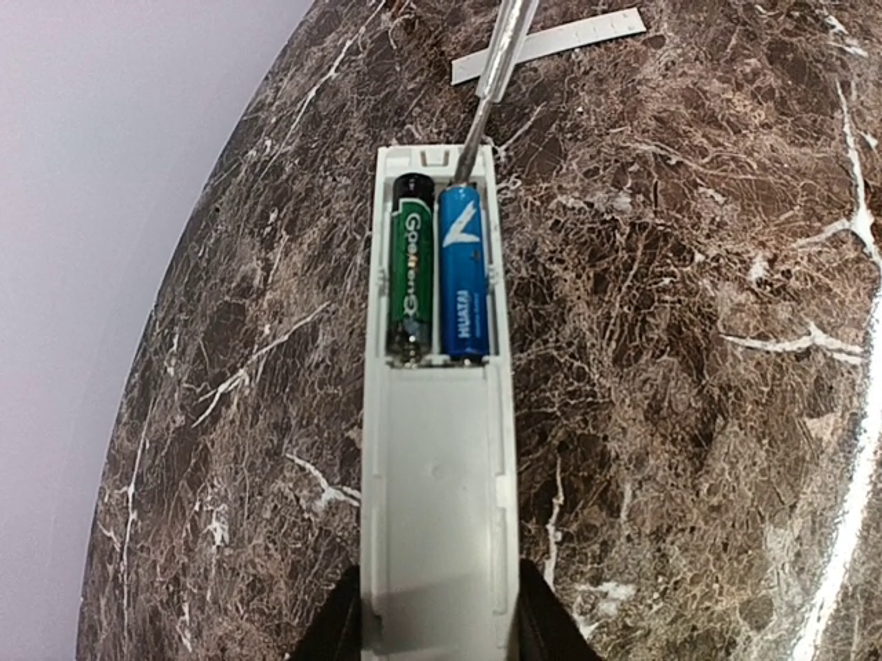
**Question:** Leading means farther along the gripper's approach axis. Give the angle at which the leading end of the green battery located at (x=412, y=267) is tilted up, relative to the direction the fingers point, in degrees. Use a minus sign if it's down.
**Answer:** 44

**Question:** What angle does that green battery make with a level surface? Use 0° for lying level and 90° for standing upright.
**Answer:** 2 deg

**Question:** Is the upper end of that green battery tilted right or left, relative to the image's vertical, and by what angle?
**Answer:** Right by 1 deg

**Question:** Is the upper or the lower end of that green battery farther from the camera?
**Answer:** The upper end

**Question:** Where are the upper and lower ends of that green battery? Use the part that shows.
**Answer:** (x=413, y=173) and (x=411, y=361)

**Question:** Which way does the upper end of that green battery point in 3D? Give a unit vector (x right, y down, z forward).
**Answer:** [-0.02, -0.92, 0.38]

